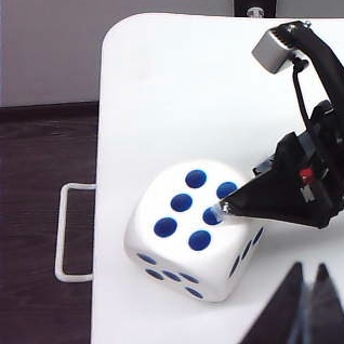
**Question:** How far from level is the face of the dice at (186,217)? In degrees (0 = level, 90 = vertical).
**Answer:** 2 degrees

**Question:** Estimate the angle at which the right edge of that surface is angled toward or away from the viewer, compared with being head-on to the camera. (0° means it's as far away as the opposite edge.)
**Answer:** toward by 7 degrees

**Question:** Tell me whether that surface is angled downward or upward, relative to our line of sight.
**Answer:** up

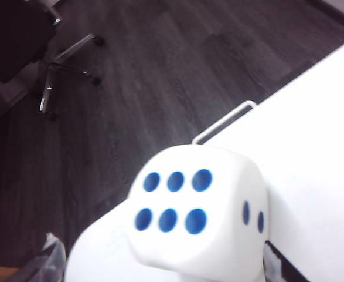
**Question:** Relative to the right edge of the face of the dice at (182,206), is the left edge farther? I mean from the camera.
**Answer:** yes

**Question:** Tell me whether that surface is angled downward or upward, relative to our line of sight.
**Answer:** up

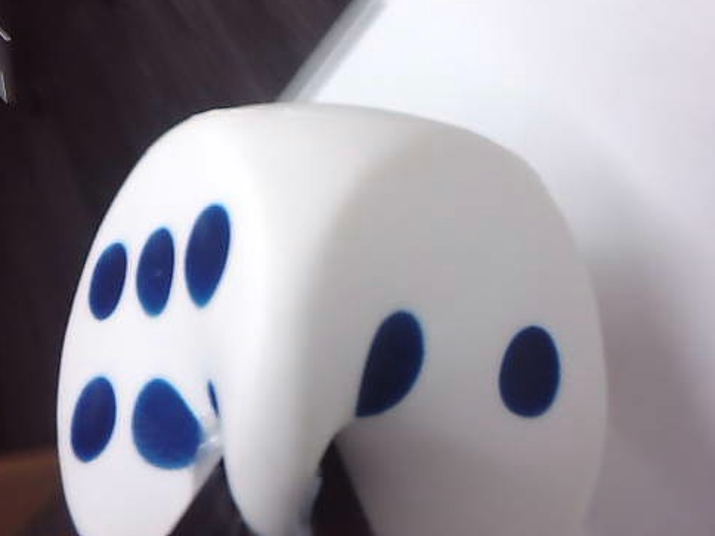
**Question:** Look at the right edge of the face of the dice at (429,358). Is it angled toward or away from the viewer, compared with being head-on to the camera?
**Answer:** away

